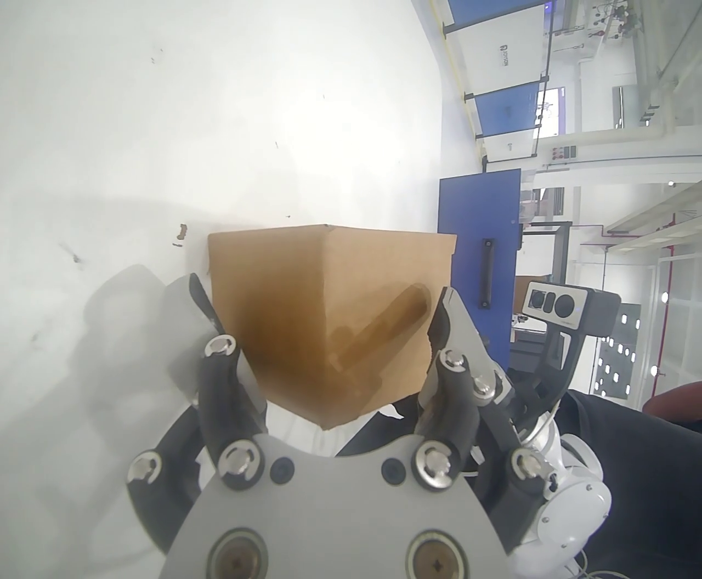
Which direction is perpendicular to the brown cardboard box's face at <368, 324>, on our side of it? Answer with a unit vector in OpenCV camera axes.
x=0.64, y=0.13, z=-0.76

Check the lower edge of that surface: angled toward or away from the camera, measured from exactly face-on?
Away

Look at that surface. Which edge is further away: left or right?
Right

